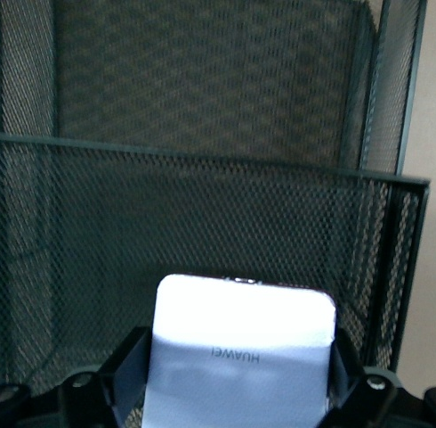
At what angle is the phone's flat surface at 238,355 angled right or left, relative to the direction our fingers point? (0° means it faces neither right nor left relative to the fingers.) 5° left.
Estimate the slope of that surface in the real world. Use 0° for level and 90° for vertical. 16°.
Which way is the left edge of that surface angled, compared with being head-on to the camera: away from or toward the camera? Away.
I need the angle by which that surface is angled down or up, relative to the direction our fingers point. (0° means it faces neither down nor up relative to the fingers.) 11° up.
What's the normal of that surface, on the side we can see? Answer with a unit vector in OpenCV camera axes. [-0.21, -0.09, -0.98]
